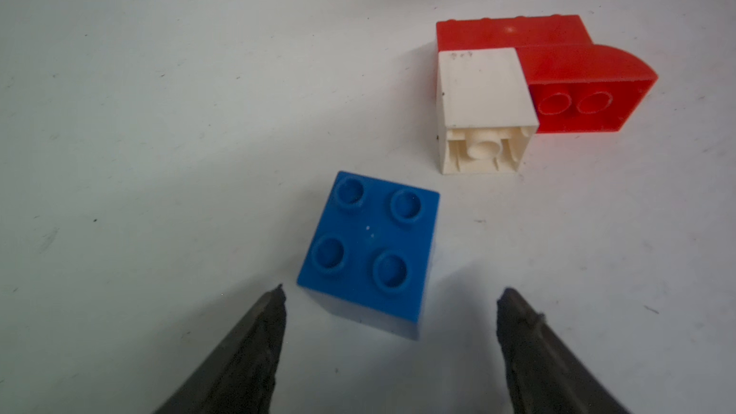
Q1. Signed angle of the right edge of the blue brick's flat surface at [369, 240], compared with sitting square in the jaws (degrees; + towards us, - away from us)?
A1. 4

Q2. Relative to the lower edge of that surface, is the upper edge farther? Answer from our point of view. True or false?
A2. true

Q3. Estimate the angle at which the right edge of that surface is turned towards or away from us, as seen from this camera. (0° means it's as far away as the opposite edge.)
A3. towards by 8°

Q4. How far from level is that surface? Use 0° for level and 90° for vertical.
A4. 3°

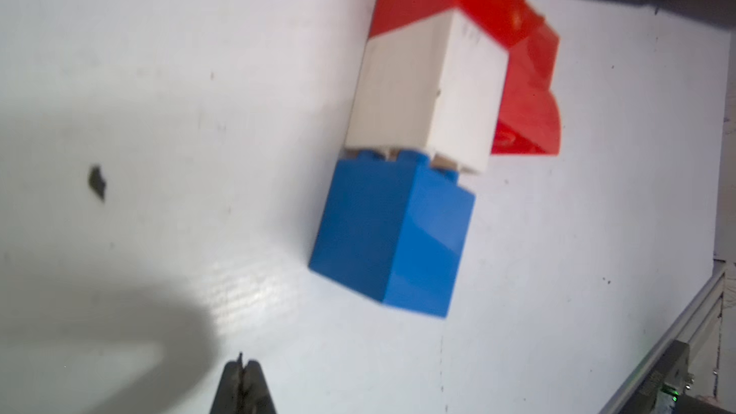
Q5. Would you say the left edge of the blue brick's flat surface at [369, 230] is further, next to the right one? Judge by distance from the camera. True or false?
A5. true

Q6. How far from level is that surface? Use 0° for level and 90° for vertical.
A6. 83°

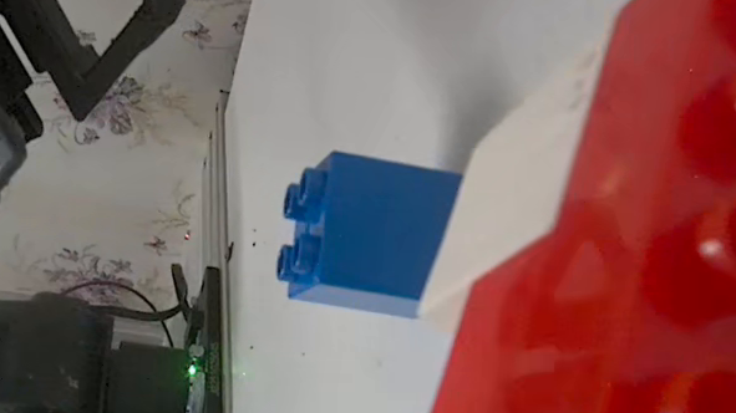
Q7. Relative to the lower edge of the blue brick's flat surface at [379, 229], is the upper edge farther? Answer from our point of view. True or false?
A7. true

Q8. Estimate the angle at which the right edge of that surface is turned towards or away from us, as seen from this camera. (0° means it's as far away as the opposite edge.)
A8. away by 7°

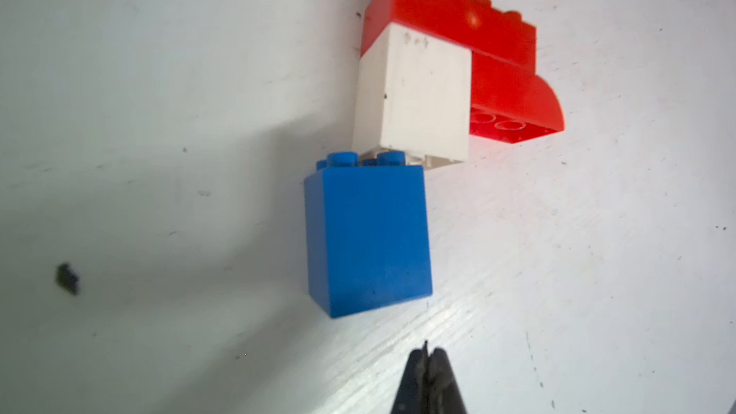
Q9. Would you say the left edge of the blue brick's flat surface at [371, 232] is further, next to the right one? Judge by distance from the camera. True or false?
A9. false

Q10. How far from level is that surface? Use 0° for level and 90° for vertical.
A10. 1°

